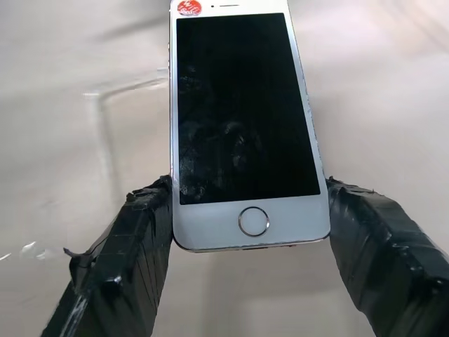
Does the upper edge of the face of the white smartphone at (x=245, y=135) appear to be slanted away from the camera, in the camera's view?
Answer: Yes.
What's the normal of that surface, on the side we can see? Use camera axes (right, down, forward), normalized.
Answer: (0.00, -0.34, -0.94)
